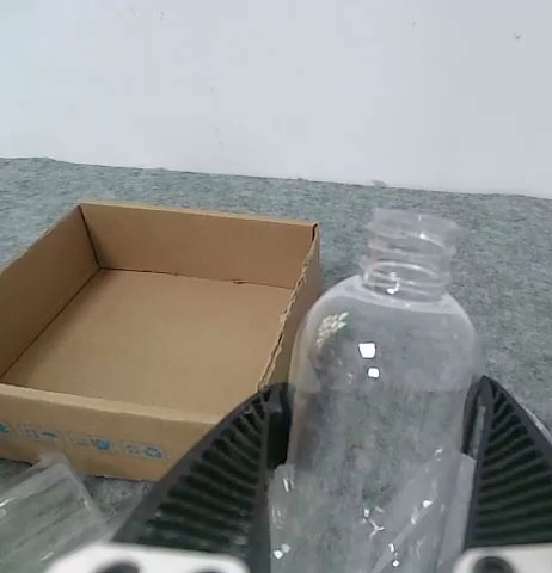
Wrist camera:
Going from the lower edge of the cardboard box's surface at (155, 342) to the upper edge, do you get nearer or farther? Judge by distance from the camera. Farther
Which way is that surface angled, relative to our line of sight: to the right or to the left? To the left
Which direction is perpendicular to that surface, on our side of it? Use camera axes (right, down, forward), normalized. [-0.09, -0.76, -0.64]
